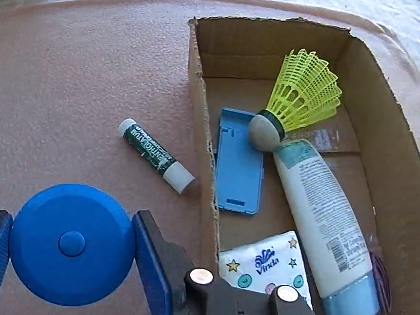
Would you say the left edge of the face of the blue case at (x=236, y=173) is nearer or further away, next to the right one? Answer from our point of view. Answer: Nearer
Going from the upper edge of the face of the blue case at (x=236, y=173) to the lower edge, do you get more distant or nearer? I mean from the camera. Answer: Nearer
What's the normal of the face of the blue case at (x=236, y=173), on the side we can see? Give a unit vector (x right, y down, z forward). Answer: x=0.18, y=-0.41, z=-0.90
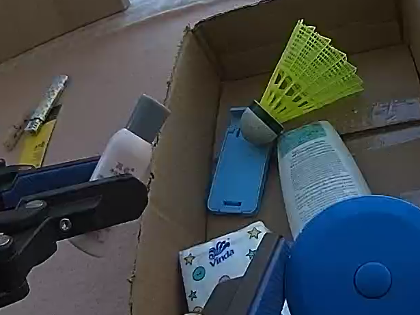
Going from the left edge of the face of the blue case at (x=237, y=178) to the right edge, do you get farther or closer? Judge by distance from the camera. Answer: Closer
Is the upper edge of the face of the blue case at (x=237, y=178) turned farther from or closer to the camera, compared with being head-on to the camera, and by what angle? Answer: Farther by 28°
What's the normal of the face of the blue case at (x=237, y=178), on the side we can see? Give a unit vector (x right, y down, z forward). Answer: x=-0.43, y=-0.47, z=-0.77
